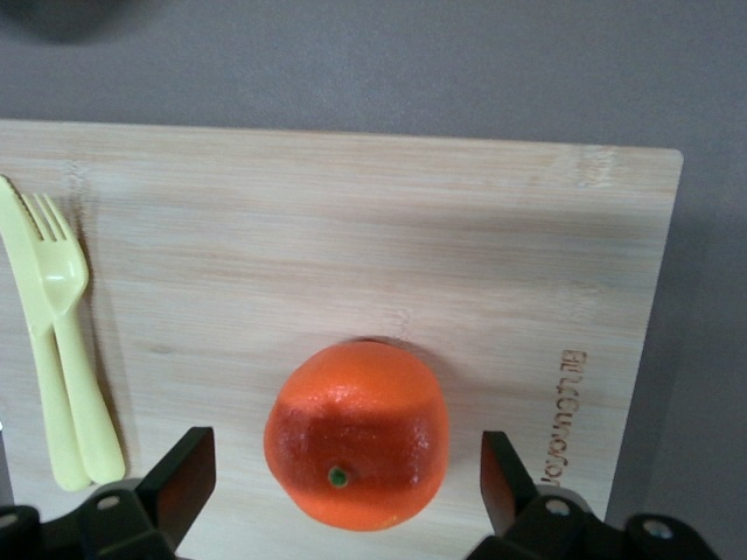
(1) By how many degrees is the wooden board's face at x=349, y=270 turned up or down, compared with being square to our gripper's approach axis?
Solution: 9° down
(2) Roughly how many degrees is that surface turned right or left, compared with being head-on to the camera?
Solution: 13° left
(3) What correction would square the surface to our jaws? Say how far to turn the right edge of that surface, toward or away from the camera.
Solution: turn it 9° away from the camera
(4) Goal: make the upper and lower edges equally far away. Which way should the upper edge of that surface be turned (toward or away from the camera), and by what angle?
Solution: turn it 13° away from the camera
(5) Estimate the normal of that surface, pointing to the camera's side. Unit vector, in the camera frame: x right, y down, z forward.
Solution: x=-0.17, y=0.24, z=-0.96
